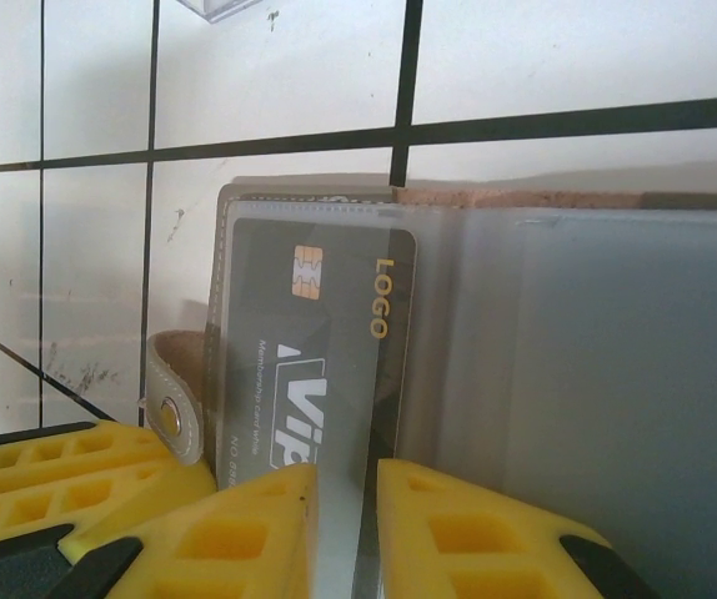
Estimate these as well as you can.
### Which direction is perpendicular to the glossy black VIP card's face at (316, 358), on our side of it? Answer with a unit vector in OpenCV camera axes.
[-0.63, 0.02, -0.78]

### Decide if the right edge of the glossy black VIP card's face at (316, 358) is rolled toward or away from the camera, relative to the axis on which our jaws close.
Toward.

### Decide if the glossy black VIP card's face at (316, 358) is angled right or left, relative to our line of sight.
Left.

